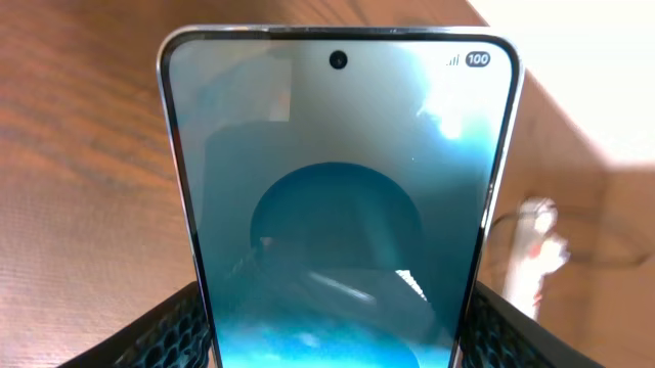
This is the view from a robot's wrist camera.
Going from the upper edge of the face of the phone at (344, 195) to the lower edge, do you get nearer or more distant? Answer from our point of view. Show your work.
Normal (right, down, forward): [-0.02, 0.37, -0.93]
Result: more distant

